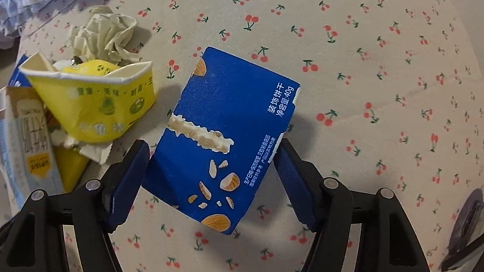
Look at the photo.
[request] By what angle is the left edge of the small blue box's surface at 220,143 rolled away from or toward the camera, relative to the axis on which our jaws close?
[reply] 9 degrees away
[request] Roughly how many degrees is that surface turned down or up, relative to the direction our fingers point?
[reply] 28 degrees up
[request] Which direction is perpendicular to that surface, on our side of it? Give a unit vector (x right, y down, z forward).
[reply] x=-0.02, y=0.00, z=-1.00
